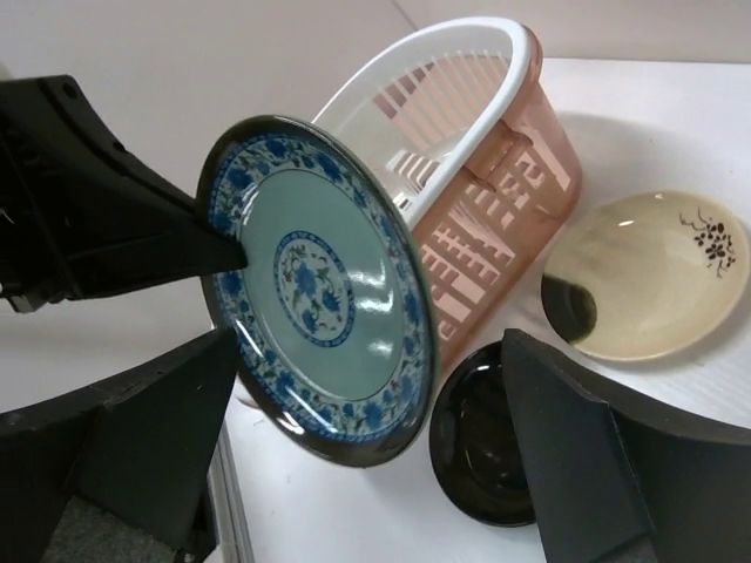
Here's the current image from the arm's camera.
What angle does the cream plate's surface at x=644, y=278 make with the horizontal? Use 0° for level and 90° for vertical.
0°
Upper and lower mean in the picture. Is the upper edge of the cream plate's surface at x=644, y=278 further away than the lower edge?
Yes
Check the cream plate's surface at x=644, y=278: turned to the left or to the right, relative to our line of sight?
Left
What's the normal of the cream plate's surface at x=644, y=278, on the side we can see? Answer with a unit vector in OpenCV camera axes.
[-0.68, -0.46, -0.57]
